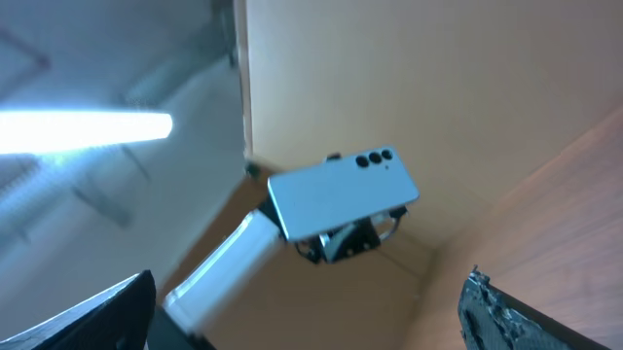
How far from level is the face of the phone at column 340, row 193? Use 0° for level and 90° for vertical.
87 degrees.

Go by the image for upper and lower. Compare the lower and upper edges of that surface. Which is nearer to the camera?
Lower.

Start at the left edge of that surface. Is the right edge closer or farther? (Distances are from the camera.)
Farther.

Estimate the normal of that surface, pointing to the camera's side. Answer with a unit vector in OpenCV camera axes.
x=0.12, y=-0.49, z=-0.87

